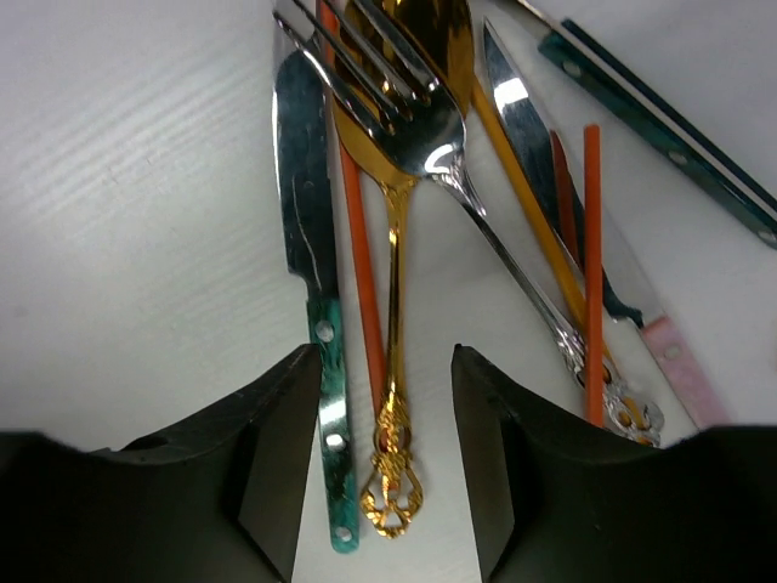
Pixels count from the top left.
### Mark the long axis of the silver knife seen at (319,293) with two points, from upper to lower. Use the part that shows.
(288,32) and (351,551)

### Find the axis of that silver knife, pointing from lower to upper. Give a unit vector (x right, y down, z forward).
(-0.07, -0.95, -0.30)

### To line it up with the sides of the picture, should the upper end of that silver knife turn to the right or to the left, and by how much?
turn it to the right by 7 degrees

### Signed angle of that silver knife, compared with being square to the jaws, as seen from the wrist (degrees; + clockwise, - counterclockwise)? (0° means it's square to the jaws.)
-4

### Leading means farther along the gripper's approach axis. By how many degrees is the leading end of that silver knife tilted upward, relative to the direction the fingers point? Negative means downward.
58

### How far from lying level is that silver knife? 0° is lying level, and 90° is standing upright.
1 degree

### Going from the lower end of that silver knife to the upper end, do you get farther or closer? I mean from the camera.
closer

